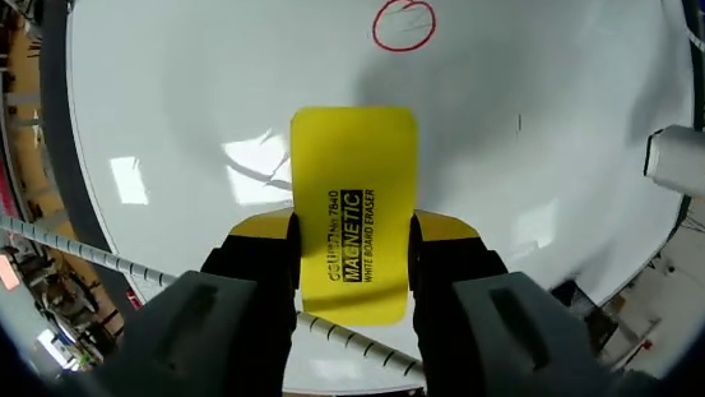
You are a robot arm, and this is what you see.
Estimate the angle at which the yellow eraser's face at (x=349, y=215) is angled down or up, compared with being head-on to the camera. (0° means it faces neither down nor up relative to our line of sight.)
Down by 20 degrees.
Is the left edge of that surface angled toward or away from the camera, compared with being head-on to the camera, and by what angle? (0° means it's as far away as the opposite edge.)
0 degrees.
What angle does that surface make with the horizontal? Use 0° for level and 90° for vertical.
8 degrees.
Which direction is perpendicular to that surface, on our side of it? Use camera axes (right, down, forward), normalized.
(0.00, 0.28, -0.96)
